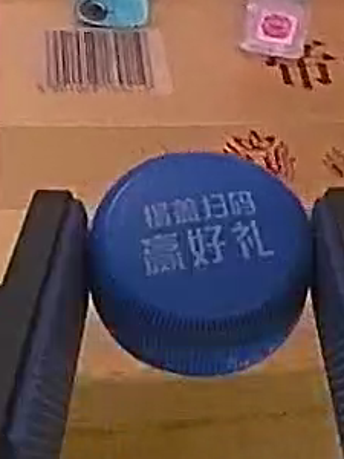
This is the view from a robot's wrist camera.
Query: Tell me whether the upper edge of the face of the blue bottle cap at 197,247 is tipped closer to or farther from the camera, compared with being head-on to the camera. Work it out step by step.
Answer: Normal (right, down, forward): x=0.04, y=-0.42, z=-0.91
Result: Farther
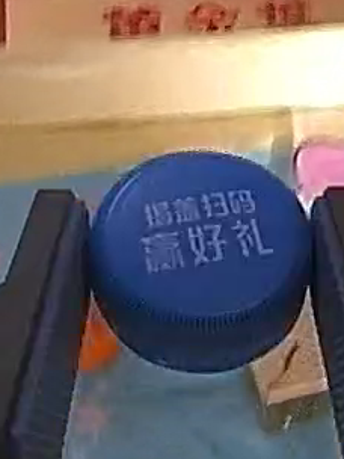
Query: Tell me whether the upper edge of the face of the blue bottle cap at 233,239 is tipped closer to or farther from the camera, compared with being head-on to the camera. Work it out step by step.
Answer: Normal (right, down, forward): x=0.02, y=-0.55, z=-0.83
Result: Farther
